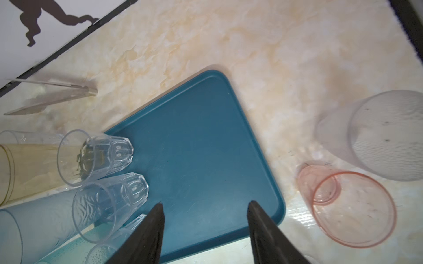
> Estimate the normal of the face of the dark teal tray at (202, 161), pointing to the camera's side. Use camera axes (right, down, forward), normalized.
x=-0.21, y=0.00, z=-0.98
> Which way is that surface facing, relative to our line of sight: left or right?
Left.
